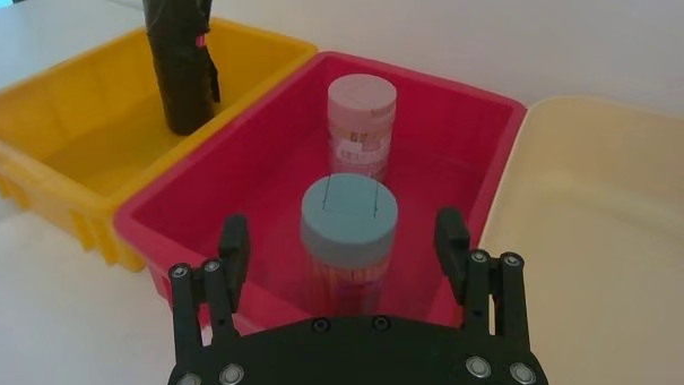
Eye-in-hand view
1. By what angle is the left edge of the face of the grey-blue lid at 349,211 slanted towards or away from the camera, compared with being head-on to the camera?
Towards the camera by 4 deg
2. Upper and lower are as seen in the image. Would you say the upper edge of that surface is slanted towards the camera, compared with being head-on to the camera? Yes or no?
No
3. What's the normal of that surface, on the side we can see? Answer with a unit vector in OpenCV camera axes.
[0.04, -0.66, -0.75]
